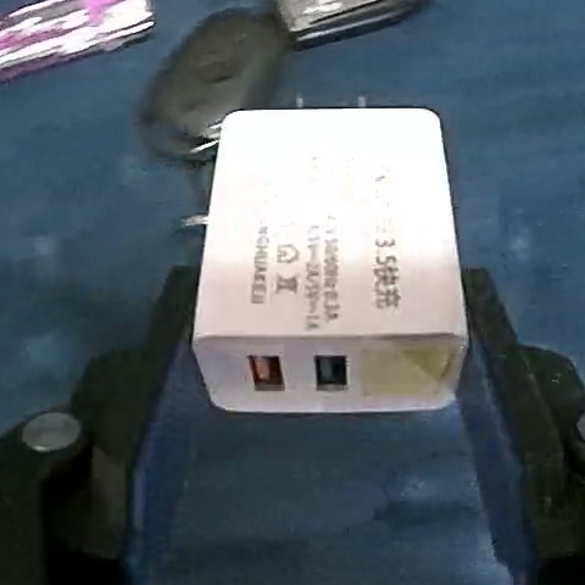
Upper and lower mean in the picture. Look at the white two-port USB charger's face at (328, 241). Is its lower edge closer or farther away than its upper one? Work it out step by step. Normal (right, down, forward): x=-0.03, y=-0.46, z=-0.89
Result: closer
